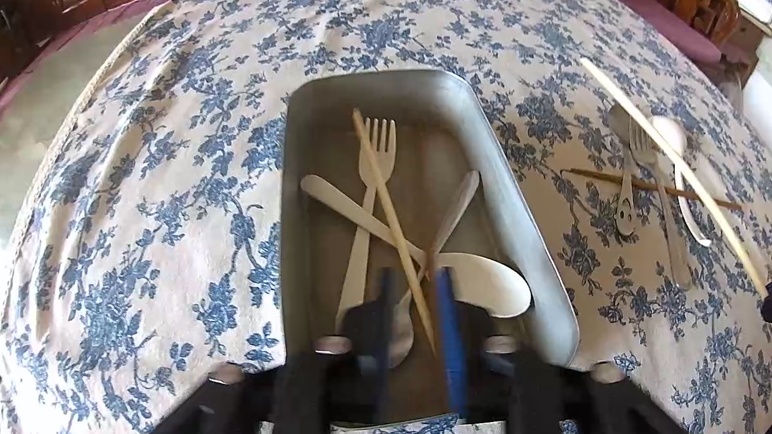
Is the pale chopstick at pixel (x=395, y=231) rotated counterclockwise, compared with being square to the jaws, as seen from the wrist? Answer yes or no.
Yes.
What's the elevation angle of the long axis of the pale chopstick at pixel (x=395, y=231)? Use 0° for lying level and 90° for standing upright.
4°.
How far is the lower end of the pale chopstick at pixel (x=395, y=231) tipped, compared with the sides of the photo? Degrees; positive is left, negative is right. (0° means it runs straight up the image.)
-19
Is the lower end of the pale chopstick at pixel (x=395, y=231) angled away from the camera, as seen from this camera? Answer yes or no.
No.
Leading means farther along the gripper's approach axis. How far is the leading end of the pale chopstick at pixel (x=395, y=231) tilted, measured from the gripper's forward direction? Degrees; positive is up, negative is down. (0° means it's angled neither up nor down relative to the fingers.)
43
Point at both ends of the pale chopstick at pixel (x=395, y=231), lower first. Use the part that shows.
(x=439, y=352) and (x=355, y=108)
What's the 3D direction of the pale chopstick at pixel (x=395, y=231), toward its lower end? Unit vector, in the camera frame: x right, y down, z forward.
[0.28, 0.84, -0.46]
